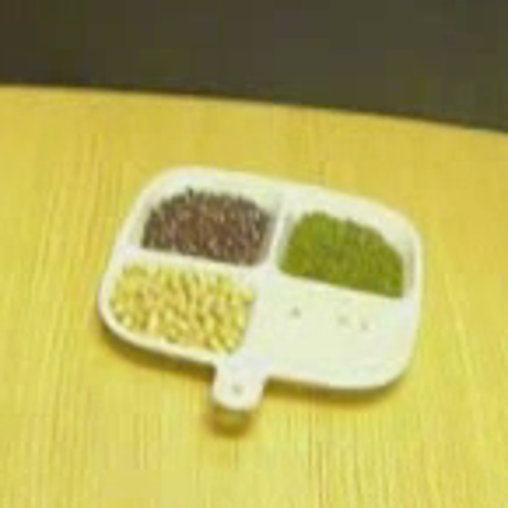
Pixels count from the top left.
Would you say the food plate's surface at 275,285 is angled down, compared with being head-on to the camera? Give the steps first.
Normal (right, down, forward): [0.20, -0.72, -0.66]
Result: No.
